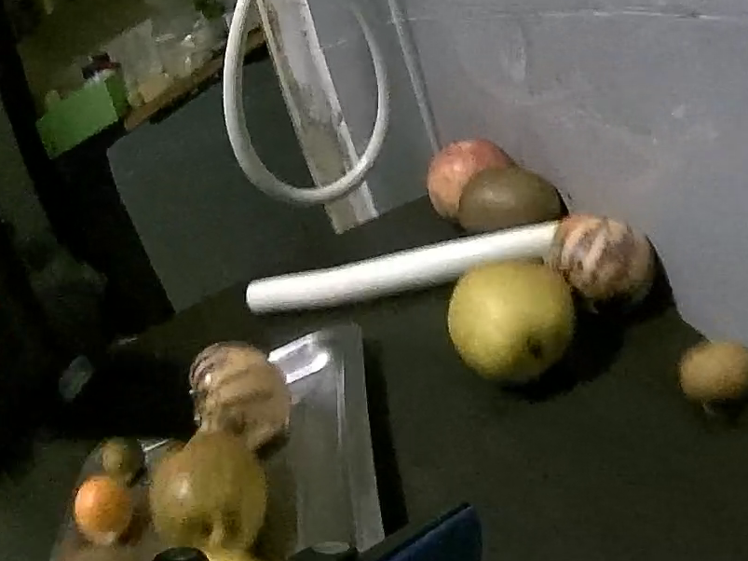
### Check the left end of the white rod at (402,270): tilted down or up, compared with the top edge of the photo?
down

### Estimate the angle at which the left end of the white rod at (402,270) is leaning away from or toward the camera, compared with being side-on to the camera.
29 deg away

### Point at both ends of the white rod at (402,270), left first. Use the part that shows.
(247,309) and (561,236)

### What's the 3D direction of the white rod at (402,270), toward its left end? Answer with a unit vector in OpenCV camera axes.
[-0.85, 0.19, 0.49]

